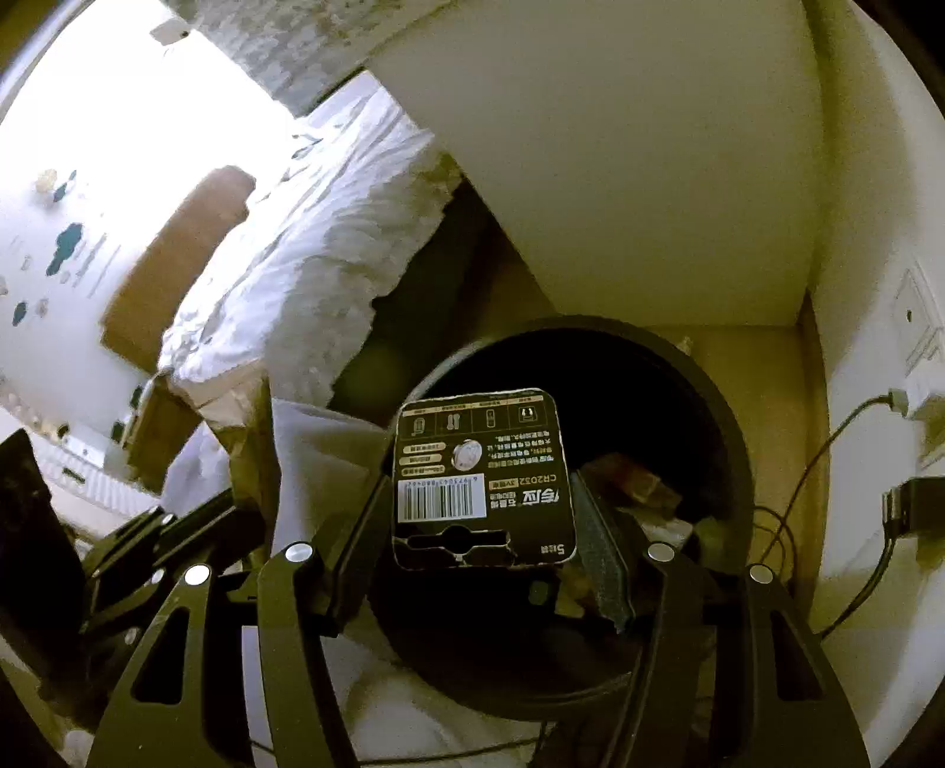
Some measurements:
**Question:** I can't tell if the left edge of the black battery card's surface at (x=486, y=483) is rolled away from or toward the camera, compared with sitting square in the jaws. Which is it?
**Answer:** away from the camera

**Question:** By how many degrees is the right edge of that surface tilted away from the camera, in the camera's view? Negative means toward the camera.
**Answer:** -7

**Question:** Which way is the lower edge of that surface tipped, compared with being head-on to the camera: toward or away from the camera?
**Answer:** toward the camera

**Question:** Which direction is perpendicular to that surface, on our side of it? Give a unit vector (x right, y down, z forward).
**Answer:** [-0.15, -0.55, -0.82]

